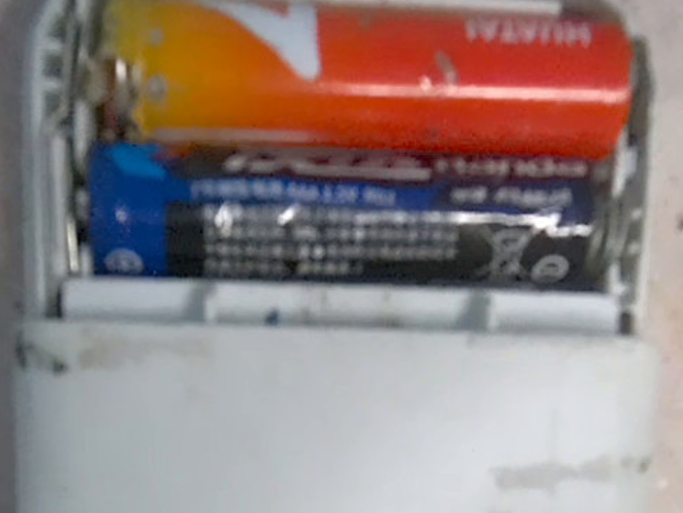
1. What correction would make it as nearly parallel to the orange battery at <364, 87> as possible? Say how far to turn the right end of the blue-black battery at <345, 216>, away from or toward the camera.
turn it 3 degrees toward the camera
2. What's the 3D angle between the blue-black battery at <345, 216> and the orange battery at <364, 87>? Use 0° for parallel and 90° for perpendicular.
4 degrees
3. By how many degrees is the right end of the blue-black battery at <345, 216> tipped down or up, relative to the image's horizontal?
0 degrees
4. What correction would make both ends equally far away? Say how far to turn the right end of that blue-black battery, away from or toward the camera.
turn it 9 degrees toward the camera
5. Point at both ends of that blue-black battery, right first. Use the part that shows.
<611, 217> and <83, 216>
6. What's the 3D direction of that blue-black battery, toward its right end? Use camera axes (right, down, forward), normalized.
x=0.99, y=0.00, z=0.14
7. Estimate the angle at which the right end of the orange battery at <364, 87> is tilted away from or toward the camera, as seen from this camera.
6 degrees away
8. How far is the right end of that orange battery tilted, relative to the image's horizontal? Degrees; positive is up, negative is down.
-4
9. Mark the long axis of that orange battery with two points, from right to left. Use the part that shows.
<630, 107> and <100, 68>
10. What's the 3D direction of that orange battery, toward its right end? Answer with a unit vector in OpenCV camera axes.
x=0.99, y=0.06, z=0.09
